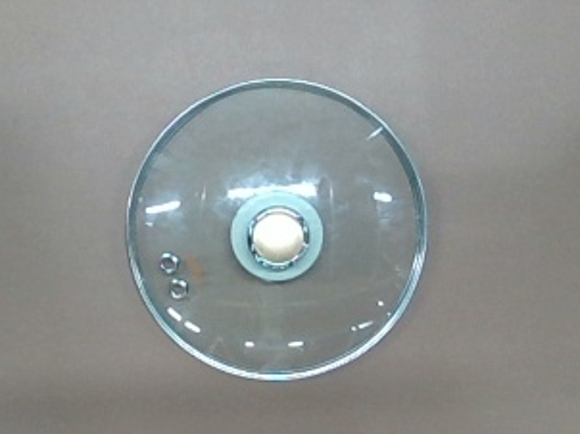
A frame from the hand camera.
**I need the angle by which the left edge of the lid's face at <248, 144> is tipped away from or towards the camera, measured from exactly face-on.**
towards the camera by 1 degree

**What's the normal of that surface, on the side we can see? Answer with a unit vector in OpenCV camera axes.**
[0.07, 0.02, -1.00]

